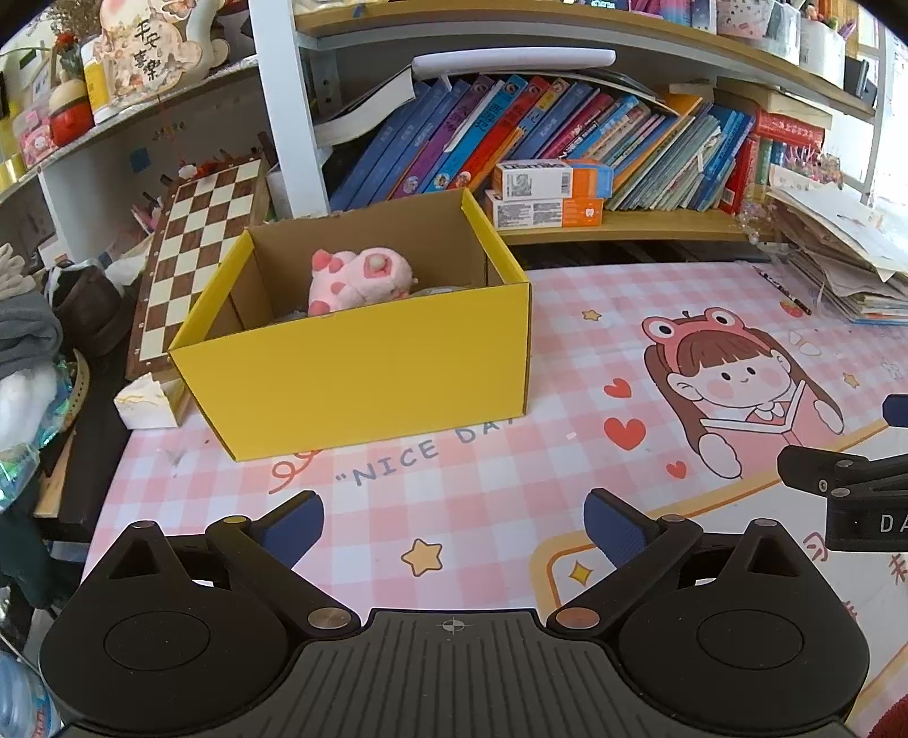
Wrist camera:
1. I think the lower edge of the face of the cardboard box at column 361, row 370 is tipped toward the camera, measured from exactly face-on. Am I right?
No
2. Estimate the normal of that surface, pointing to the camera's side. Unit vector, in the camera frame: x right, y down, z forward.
x=0.16, y=0.65, z=-0.75
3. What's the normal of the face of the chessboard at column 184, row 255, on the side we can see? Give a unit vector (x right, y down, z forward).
x=-0.01, y=-0.34, z=-0.94
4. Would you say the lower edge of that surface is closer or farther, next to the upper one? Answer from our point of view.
Closer
